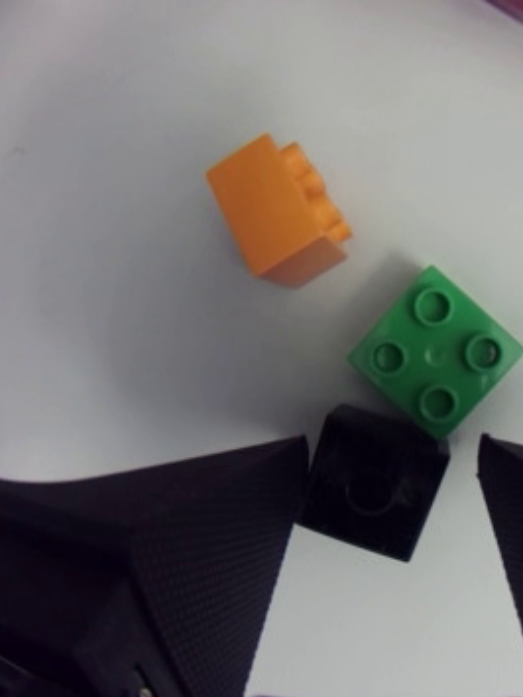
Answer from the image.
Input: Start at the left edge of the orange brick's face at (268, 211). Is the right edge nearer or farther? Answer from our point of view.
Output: Nearer.
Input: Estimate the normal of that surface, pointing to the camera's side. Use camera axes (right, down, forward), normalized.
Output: x=-0.36, y=0.06, z=-0.93
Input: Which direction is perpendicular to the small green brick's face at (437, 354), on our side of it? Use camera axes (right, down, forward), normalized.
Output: x=-0.42, y=0.02, z=-0.91
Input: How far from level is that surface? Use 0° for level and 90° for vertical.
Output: 3 degrees.
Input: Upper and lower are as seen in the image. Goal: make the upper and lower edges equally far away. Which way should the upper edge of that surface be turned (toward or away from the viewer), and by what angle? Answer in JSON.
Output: {"turn": "away", "degrees": 2}
